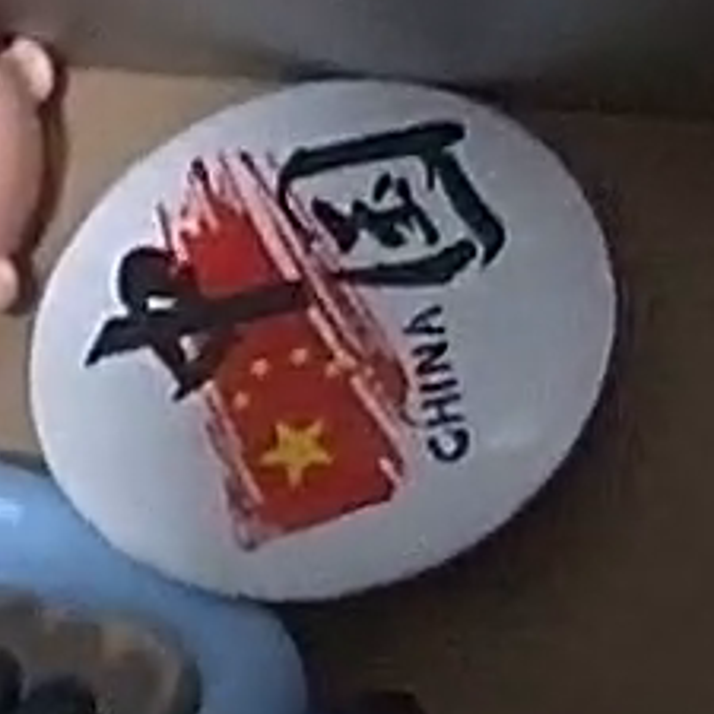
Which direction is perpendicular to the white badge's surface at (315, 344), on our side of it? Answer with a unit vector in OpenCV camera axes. x=-0.14, y=-0.42, z=-0.89
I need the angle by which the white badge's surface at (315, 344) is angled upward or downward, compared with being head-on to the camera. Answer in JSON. {"direction": "up", "degrees": 26}
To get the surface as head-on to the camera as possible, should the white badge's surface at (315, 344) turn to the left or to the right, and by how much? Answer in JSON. {"turn": "right", "degrees": 10}
